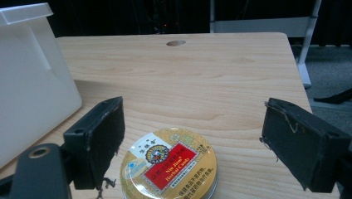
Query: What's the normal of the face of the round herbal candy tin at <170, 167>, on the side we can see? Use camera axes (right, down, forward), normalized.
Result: (-0.12, -0.82, -0.56)
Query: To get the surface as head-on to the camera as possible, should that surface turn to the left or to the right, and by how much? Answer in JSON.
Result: {"turn": "right", "degrees": 10}
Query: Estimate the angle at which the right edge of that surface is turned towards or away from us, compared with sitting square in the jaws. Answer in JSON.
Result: {"direction": "towards", "degrees": 7}
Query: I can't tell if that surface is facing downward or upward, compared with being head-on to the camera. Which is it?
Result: up
